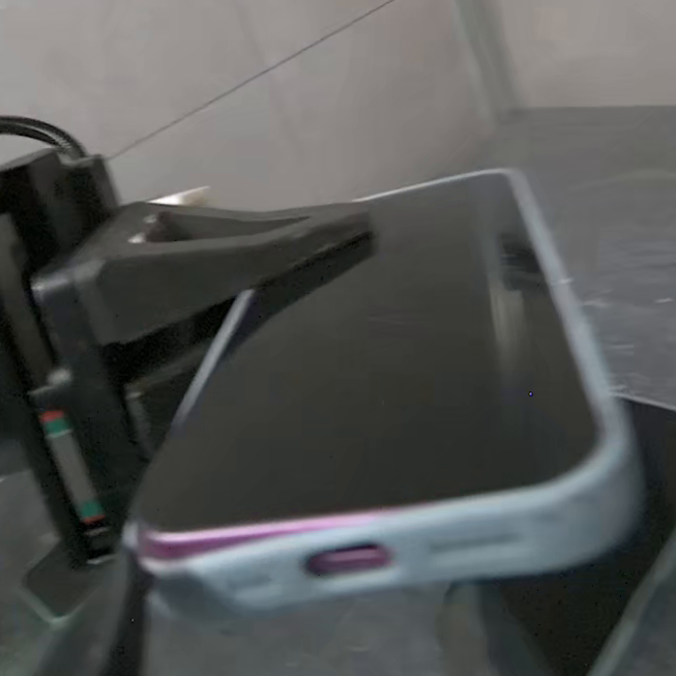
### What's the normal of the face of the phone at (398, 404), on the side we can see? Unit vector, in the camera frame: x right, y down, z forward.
x=-0.26, y=-0.88, z=-0.40

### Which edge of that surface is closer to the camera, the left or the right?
right

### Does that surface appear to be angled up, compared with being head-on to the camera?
yep

